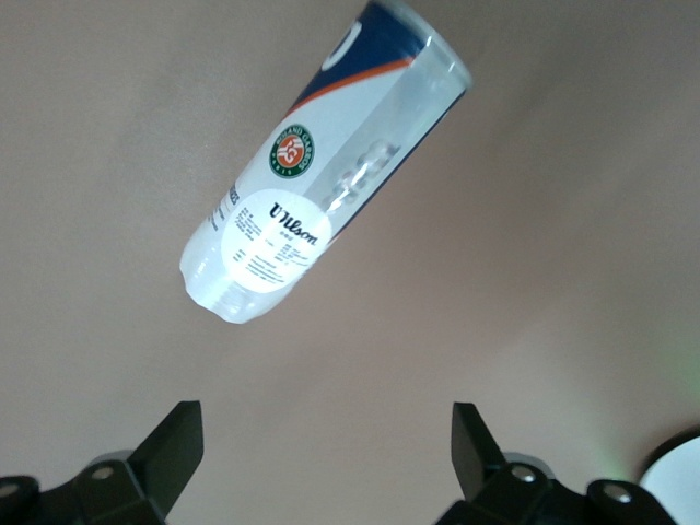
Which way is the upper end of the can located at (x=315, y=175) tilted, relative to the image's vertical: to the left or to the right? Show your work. Ends: upper (x=434, y=29); lower (x=206, y=310)
Result: Right.
